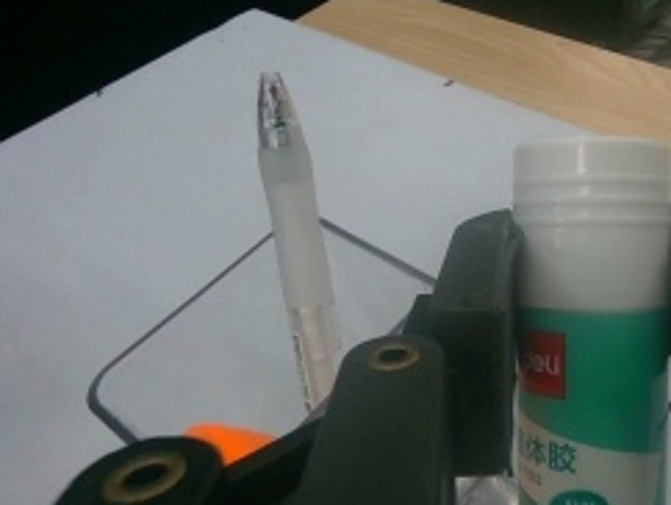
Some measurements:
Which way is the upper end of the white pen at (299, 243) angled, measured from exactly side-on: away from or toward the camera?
Toward the camera.

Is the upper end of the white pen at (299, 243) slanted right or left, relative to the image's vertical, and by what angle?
Left by 10 degrees.

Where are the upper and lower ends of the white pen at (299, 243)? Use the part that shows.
(269, 73) and (328, 406)

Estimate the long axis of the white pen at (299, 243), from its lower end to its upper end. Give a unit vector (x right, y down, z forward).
[-0.14, -0.95, -0.28]

